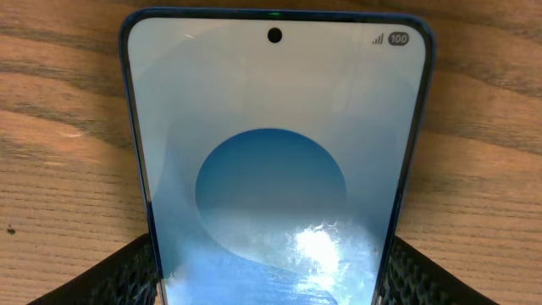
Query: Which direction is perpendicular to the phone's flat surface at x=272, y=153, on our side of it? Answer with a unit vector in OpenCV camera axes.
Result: [-0.03, 0.37, -0.93]
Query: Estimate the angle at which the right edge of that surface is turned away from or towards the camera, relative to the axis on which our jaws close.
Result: towards the camera by 1°
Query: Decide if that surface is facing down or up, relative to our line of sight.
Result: down
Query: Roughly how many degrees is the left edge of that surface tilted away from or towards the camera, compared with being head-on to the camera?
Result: away from the camera by 2°
